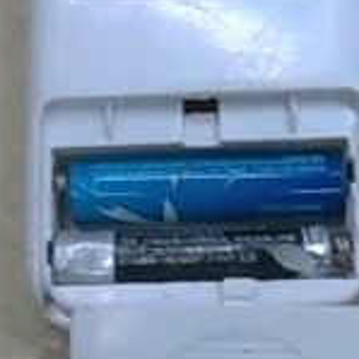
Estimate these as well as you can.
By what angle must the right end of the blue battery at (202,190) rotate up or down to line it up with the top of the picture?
turn it 2° down
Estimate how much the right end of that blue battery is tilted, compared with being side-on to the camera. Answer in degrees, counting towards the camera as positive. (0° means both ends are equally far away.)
0
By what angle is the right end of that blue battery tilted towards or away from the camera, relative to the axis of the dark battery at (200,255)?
1° away
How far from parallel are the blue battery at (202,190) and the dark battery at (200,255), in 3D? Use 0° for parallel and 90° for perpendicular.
1°
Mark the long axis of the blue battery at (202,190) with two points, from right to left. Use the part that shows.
(348,186) and (59,194)
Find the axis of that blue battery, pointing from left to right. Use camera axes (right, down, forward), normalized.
x=1.00, y=-0.02, z=-0.03
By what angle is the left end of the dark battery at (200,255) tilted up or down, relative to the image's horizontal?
1° down
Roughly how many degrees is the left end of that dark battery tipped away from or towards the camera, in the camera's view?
2° away
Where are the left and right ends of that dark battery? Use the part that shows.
(51,257) and (353,254)
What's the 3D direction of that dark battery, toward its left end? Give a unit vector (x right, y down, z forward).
x=-1.00, y=0.01, z=0.05
